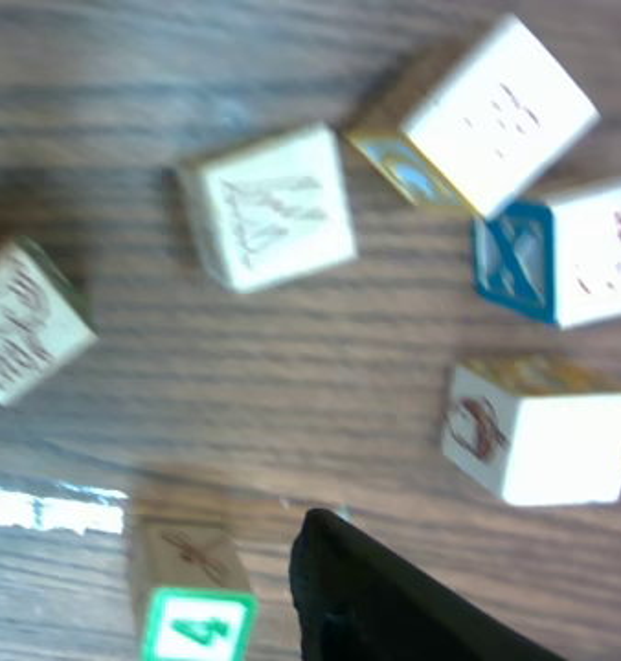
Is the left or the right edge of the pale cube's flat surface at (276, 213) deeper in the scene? The right edge
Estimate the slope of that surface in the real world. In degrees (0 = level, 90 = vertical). 3 deg
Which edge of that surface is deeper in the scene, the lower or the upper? The lower edge
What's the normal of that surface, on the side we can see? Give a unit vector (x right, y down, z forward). x=0.33, y=0.32, z=-0.89
